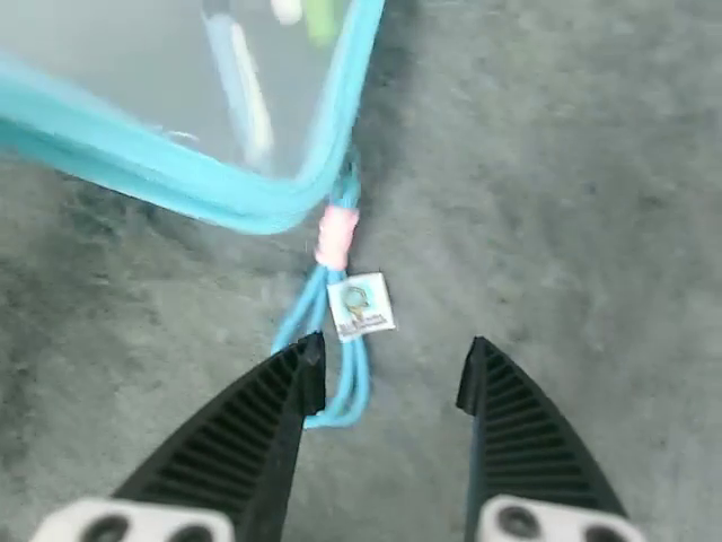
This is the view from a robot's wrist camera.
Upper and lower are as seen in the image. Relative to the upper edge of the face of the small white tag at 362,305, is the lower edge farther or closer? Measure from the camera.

farther

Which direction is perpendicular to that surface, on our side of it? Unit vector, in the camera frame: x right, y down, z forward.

[0.06, 0.15, -0.99]

